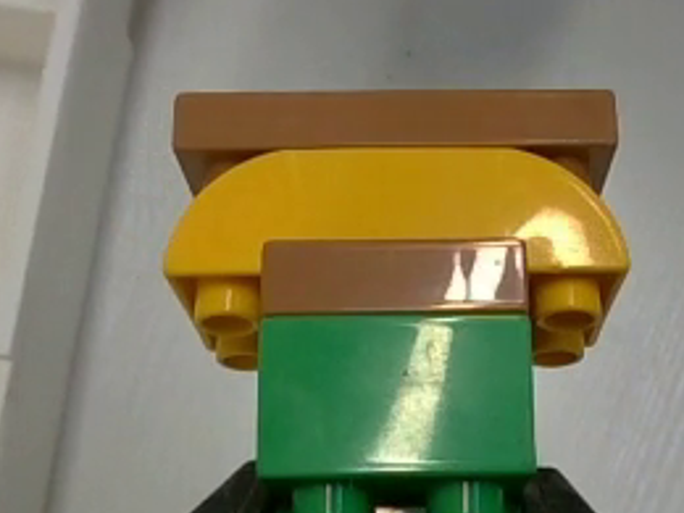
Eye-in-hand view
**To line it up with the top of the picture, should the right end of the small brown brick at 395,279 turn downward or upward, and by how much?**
Turn it down by 1°.

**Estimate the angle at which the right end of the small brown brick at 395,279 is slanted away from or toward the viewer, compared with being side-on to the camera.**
Toward by 3°.

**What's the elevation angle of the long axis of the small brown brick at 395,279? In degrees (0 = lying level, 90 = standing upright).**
1°.

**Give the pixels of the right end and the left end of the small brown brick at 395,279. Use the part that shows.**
527,277 and 261,281

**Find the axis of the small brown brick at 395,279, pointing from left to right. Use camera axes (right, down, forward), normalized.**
(0.99, -0.02, -0.10)

